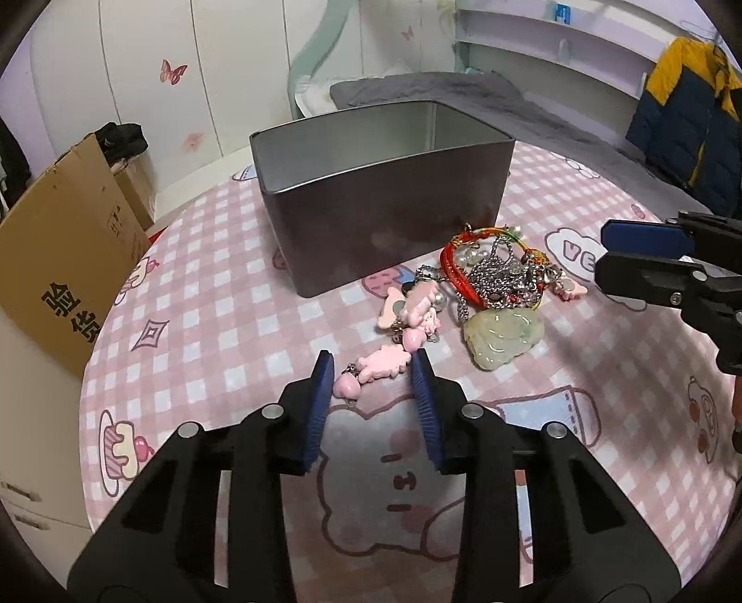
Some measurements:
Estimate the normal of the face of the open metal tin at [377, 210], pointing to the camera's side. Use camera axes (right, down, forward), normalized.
[0.41, 0.72, -0.56]

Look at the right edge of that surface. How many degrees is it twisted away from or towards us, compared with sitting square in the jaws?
Away by 25°.

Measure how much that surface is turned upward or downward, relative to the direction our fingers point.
Down by 33°.

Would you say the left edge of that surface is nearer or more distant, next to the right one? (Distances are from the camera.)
Nearer.

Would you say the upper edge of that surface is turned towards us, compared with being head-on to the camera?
Yes.

